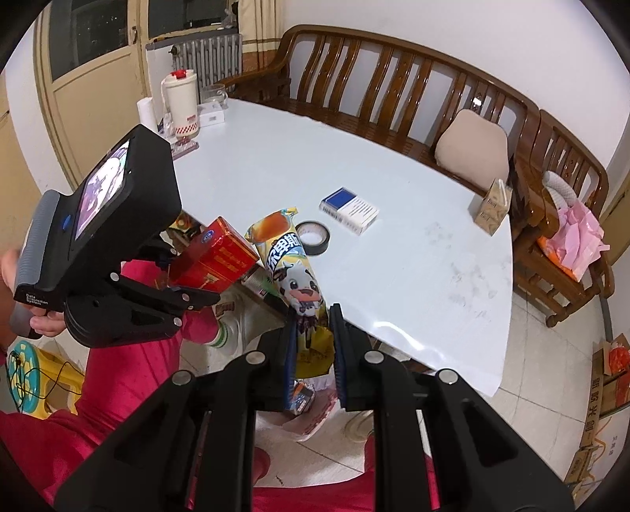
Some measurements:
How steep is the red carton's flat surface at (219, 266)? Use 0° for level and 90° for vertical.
85°

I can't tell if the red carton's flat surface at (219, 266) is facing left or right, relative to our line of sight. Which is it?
right

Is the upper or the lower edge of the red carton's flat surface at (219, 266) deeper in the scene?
lower

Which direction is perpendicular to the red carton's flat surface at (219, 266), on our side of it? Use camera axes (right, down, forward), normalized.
x=0.60, y=0.62, z=-0.51

